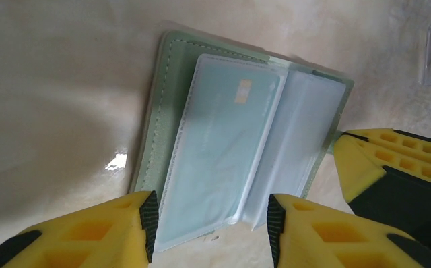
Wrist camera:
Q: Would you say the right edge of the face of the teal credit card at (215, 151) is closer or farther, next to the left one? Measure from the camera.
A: farther
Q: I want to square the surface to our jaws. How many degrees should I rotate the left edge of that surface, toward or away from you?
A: turn it away from me by 38 degrees
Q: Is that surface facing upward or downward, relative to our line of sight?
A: downward
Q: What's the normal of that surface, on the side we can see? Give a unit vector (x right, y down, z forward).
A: [0.62, 0.41, -0.67]
